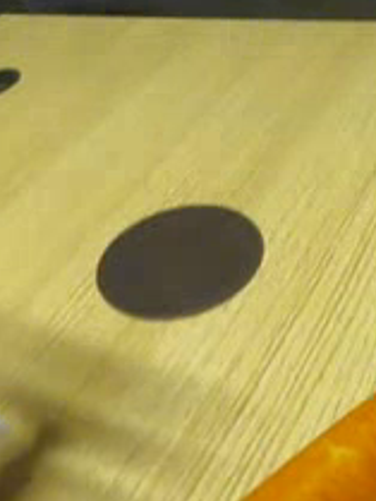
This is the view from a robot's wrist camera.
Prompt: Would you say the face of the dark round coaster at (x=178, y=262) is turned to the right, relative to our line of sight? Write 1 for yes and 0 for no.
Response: 0

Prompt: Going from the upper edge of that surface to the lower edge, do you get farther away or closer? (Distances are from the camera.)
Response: closer

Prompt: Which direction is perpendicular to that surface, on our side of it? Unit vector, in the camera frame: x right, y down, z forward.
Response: x=-0.33, y=-0.69, z=-0.64

